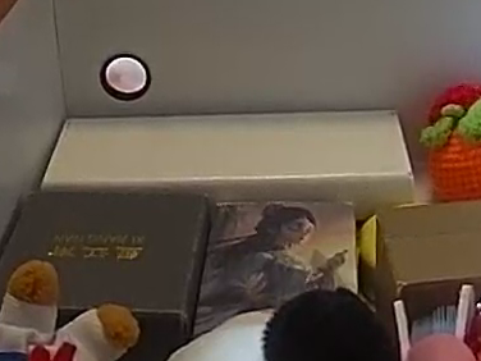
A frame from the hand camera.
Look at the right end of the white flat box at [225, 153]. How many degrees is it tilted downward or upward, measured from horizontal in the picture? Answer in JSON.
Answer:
{"direction": "up", "degrees": 1}
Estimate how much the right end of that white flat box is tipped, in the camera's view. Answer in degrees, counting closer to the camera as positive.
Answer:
4
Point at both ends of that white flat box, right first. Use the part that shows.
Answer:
[411, 150] and [41, 157]
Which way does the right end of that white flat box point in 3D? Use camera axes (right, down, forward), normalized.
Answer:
(1.00, -0.02, -0.05)
